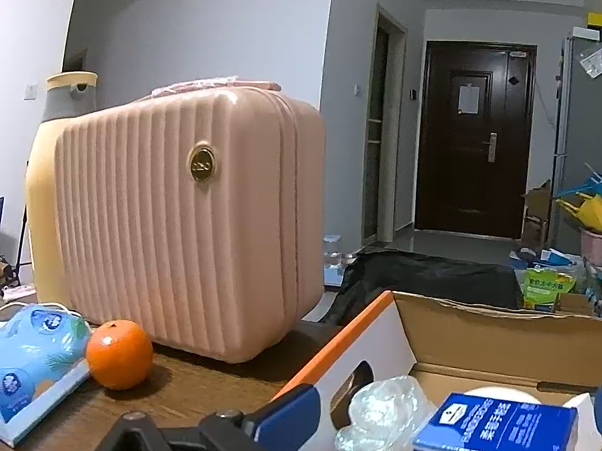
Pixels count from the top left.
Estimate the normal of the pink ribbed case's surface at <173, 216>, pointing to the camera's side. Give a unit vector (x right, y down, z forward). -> [-0.46, 0.17, -0.87]
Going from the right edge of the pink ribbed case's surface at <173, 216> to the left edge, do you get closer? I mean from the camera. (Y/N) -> N
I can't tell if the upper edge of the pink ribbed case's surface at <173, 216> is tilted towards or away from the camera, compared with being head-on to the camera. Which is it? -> Towards the camera
